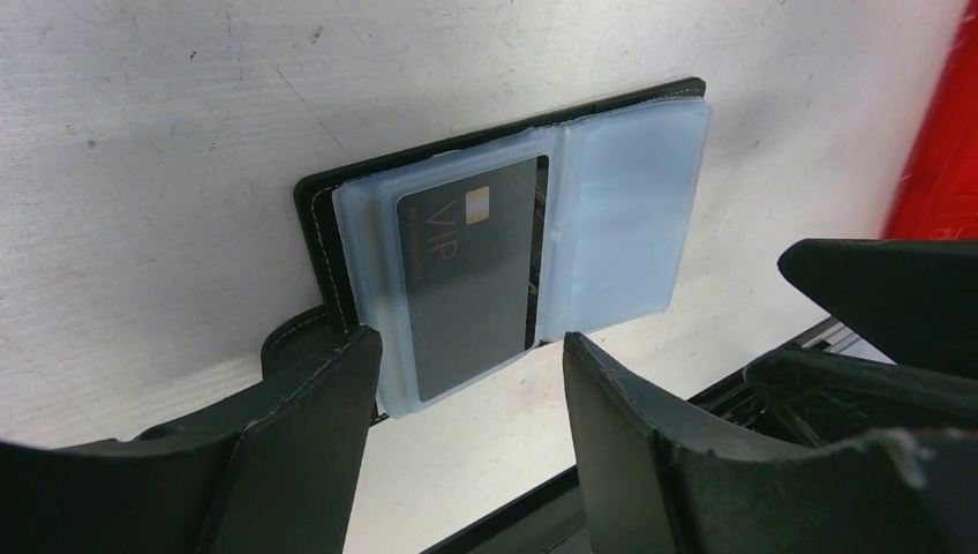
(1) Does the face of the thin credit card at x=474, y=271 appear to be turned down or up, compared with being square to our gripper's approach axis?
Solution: up
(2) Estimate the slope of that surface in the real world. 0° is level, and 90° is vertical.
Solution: 2 degrees
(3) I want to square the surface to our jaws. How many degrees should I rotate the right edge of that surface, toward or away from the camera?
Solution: turn it toward the camera by 35 degrees
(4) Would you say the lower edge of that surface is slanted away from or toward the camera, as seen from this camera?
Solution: away from the camera
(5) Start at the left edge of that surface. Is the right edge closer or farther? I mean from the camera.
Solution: farther
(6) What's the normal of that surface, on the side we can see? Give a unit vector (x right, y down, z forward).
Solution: [0.56, 0.48, -0.67]
